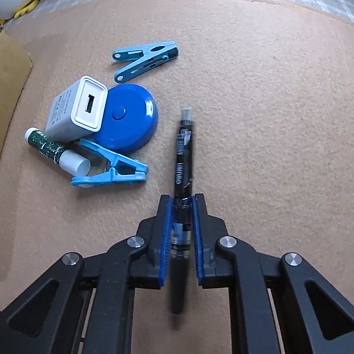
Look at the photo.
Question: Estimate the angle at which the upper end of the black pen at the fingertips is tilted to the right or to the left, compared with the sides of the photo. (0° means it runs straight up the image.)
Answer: Right by 3°

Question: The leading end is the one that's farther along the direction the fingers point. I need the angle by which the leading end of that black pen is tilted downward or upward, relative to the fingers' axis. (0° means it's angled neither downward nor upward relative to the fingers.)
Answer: Up by 59°

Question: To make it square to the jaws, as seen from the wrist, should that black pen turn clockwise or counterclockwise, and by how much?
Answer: Turn it CCW by 3°

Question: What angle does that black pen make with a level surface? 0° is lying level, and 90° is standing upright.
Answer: 2°

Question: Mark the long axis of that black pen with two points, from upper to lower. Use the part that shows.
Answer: (187, 106) and (176, 314)

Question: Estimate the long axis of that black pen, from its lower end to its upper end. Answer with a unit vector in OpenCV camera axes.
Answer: [0.05, -0.99, 0.13]

